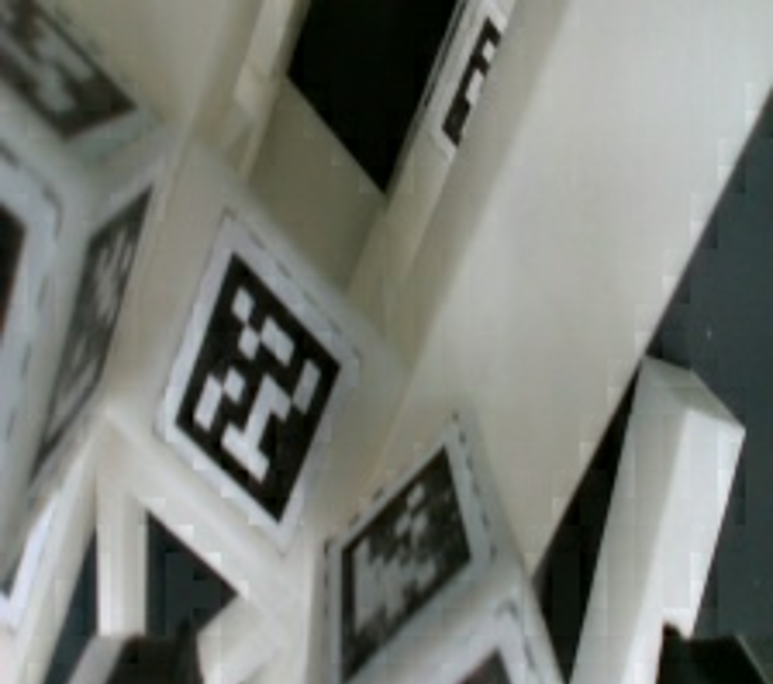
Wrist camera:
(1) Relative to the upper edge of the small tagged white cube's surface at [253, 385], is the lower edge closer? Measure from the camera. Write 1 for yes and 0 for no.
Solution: 0
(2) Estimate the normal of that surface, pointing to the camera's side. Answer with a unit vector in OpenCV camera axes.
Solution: [0.04, 0.31, -0.95]
